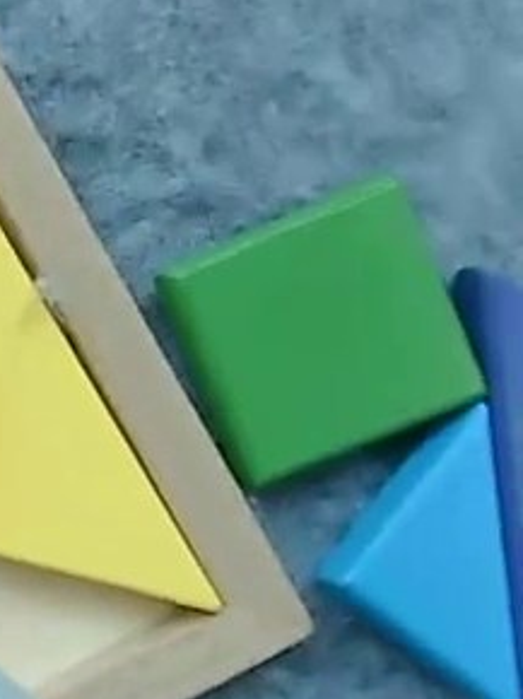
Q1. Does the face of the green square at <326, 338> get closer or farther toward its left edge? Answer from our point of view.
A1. closer

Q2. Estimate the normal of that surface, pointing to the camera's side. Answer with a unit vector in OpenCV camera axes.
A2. [0.35, -0.01, -0.94]

